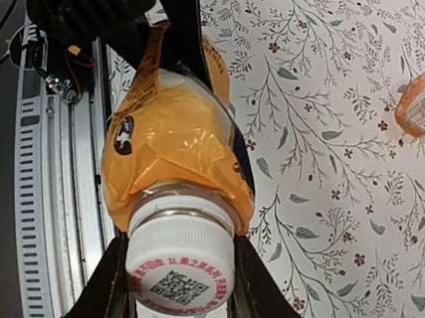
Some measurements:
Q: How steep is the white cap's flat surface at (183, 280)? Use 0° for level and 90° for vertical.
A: 44°
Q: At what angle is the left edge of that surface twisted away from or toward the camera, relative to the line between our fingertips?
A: 3° away from the camera
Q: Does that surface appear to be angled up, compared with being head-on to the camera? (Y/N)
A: N
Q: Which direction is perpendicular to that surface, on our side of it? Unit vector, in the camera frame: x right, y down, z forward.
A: x=0.05, y=0.44, z=-0.90
